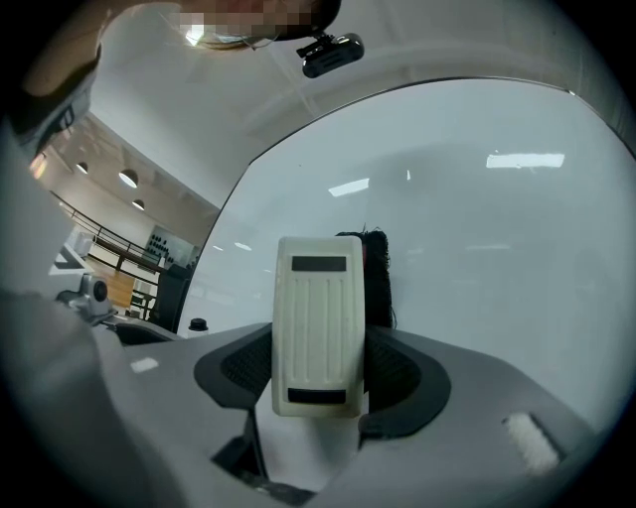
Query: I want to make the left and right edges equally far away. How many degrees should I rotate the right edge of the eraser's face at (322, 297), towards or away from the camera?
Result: turn it away from the camera by 4°
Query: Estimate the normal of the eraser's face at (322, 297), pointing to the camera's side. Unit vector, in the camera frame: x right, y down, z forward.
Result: x=-0.10, y=-0.29, z=-0.95
